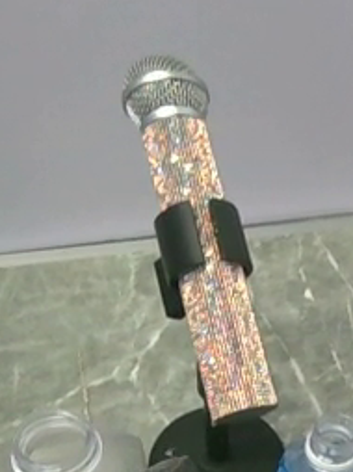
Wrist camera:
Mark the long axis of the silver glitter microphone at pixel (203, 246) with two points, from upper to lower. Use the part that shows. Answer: (154, 56) and (247, 415)
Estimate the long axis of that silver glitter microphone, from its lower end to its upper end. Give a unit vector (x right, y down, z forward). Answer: (-0.19, -0.89, 0.41)
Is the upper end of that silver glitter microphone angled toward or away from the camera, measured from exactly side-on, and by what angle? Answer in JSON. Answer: {"direction": "away", "degrees": 24}
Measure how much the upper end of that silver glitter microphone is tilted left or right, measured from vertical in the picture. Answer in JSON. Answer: {"direction": "left", "degrees": 14}
